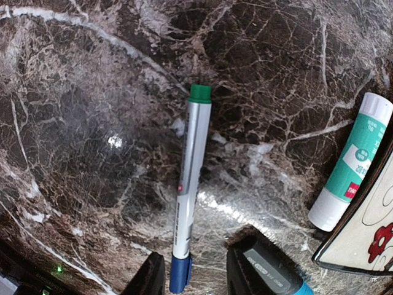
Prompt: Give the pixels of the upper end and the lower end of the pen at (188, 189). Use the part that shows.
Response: (201, 85) and (174, 293)

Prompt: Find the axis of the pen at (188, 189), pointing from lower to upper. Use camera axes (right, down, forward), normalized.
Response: (0.13, -0.94, -0.32)

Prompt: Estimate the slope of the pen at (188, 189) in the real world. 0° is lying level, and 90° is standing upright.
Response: 0 deg.

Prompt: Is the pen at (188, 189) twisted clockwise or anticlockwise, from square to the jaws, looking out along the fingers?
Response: Clockwise.

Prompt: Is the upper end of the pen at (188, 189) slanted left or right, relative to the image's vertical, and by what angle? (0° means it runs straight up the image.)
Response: Right by 7 deg.

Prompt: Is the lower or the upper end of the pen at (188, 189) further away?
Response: Lower.

